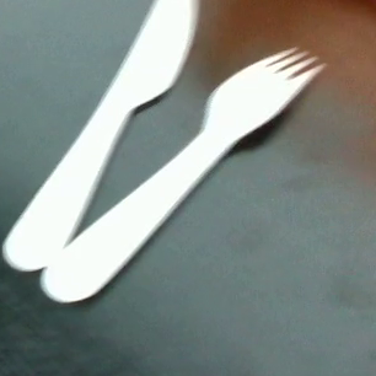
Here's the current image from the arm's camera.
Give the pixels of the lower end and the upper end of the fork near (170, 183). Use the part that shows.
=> (55, 303) and (301, 45)
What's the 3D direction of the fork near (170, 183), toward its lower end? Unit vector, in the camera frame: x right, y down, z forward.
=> (-0.59, 0.65, -0.47)
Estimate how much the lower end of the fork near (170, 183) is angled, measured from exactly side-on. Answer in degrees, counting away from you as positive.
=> -29
